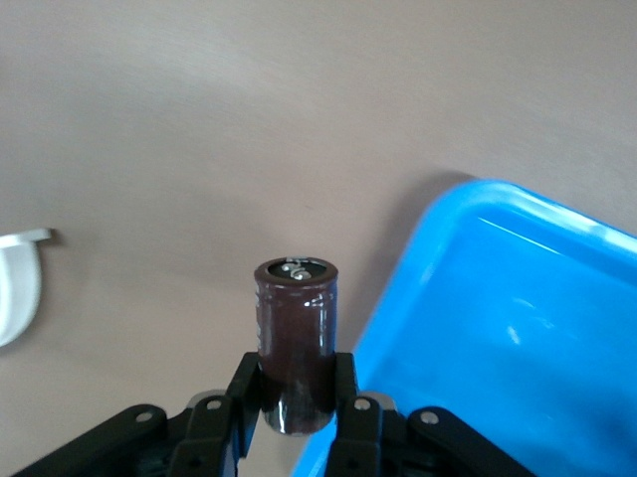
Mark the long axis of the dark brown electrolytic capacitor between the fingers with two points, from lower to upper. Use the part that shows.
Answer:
x=298, y=434 and x=295, y=258
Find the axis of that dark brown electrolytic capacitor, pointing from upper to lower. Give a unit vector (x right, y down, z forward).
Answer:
x=0.00, y=0.98, z=0.22
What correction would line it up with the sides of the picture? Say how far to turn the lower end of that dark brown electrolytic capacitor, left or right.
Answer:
Turn it left by 1°
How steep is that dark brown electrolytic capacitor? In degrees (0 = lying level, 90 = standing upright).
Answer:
0°
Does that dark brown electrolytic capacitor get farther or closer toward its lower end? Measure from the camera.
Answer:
Farther
